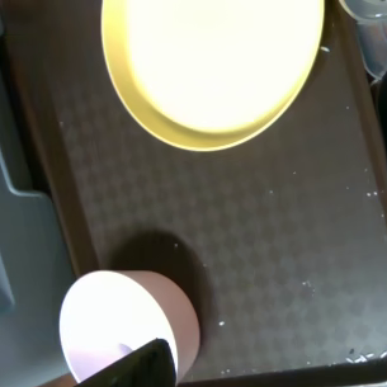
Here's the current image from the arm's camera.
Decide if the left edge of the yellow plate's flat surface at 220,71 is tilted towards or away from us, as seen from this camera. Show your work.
Normal (right, down, forward): x=-0.60, y=0.07, z=-0.80
Result: Away from us
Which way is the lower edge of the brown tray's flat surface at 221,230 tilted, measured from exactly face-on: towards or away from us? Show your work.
Normal (right, down, forward): x=-0.60, y=0.07, z=-0.79
Result: Away from us
